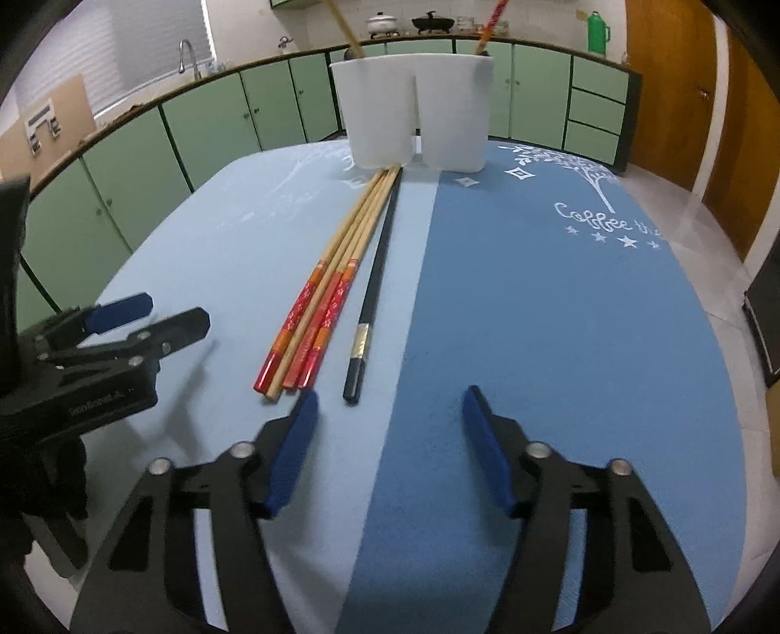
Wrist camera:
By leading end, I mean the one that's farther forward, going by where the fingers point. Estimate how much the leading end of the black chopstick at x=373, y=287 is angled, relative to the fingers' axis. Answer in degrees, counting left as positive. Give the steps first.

Ends: upper x=400, y=168; lower x=349, y=406
Axis, lower to upper (right, down, forward): x=0.11, y=-0.77, z=0.63
Fingers: x=0.00, y=-0.25, z=0.97
Result: -8

